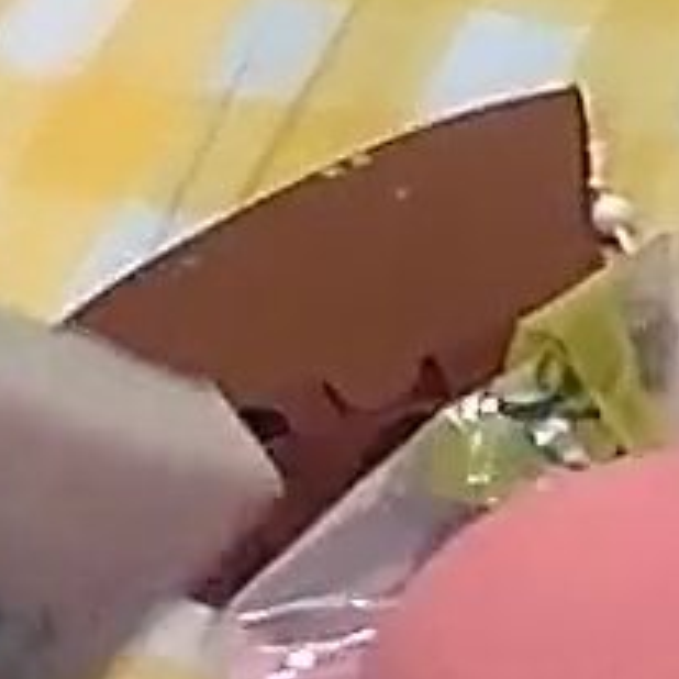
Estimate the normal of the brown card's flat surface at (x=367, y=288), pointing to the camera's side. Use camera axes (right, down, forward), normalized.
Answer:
x=-0.29, y=-0.74, z=-0.61
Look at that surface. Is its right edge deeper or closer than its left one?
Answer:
Closer
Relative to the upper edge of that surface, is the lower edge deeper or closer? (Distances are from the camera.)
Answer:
Closer
